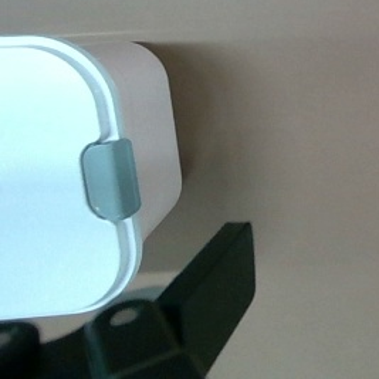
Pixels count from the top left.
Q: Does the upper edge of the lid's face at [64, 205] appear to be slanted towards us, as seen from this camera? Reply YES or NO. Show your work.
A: Normal (right, down, forward): x=-0.38, y=0.38, z=-0.84
Result: YES
